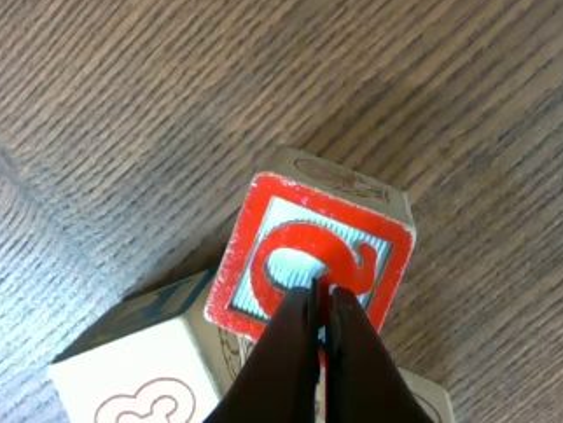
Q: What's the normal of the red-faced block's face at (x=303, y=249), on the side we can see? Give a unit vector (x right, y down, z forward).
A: (-0.09, 0.25, -0.96)
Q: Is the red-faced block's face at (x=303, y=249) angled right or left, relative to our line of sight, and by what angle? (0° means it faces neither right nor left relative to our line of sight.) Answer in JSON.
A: {"direction": "left", "degrees": 3}
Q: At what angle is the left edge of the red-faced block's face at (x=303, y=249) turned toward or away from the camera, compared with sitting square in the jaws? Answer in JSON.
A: {"direction": "away", "degrees": 1}
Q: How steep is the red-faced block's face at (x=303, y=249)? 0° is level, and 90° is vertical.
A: 4 degrees
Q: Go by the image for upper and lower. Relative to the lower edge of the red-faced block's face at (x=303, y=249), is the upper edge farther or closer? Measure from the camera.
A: closer
